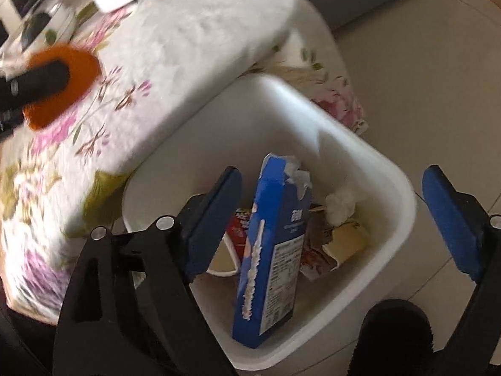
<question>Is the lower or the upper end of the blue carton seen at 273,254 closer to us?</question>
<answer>The upper end.</answer>
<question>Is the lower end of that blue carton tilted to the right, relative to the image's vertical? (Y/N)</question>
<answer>N</answer>
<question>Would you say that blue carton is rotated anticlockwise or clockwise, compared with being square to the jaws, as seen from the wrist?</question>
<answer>Clockwise.</answer>
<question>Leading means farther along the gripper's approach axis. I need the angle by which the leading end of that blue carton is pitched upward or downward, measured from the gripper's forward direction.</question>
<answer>Upward by 57 degrees.</answer>
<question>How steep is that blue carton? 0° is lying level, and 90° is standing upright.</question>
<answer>15 degrees.</answer>
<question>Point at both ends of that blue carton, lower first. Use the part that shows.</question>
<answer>259,349 and 292,157</answer>
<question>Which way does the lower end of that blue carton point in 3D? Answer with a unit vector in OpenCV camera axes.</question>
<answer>[-0.21, 0.97, 0.08]</answer>
